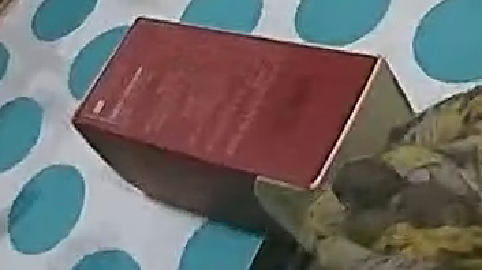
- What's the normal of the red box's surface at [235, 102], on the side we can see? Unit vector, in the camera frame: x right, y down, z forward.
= [-0.46, -0.51, -0.73]
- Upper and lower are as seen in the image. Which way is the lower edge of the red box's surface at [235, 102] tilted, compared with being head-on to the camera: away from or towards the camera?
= towards
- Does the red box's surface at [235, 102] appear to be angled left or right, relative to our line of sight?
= left
